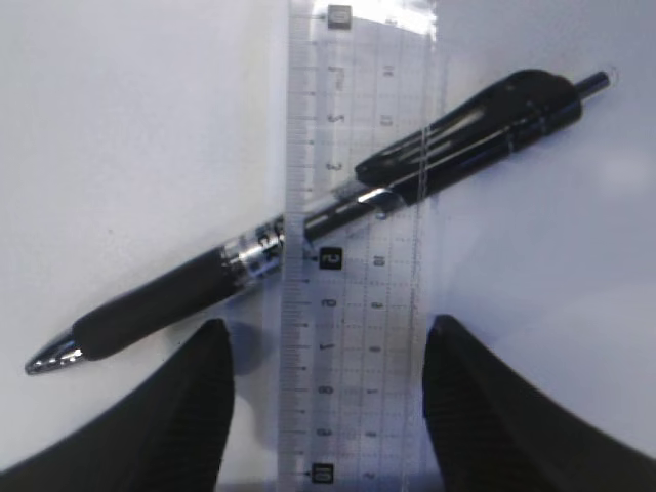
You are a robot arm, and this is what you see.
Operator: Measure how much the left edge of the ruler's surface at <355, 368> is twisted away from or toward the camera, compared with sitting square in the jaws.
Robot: 3° toward
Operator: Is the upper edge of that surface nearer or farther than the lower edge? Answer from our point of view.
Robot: nearer
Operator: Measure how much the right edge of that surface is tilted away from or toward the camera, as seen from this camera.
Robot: 8° away
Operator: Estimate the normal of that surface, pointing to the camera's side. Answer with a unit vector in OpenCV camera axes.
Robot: x=0.07, y=0.13, z=-0.99
